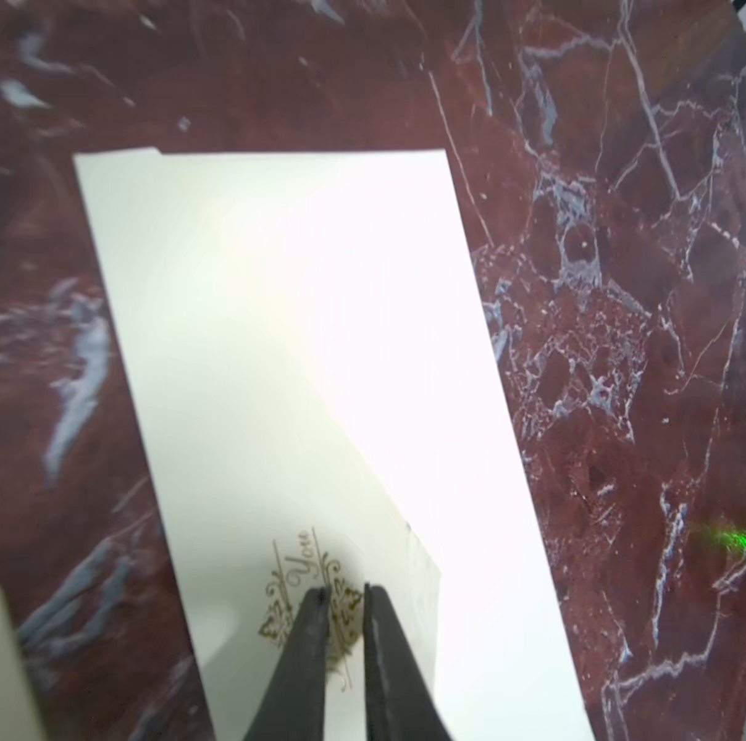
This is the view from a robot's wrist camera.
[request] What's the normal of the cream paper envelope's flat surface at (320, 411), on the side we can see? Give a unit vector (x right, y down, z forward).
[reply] [0.49, -0.12, -0.87]
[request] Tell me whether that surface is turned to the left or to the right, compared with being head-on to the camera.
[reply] right
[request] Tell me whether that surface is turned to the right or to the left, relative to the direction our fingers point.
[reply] right
